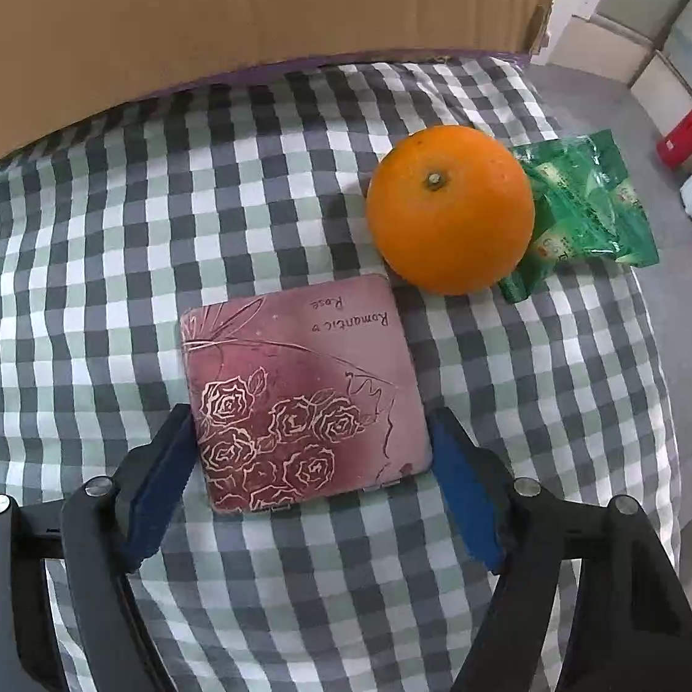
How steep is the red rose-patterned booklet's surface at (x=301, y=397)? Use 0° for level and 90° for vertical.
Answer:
1 degree.
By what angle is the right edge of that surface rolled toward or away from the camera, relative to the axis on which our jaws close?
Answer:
1 degree away.
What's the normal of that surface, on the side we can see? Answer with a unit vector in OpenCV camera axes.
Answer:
(0.11, -0.18, -0.98)
